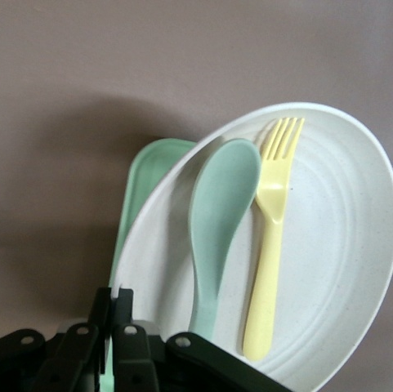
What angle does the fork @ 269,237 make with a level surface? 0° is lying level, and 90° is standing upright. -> 0 degrees
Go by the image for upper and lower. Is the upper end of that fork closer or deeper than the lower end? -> Closer
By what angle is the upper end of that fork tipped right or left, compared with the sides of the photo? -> Right by 5 degrees
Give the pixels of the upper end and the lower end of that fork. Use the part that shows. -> 279,117 and 258,362
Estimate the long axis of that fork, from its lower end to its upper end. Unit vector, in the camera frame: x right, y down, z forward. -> x=0.01, y=-0.96, z=-0.29
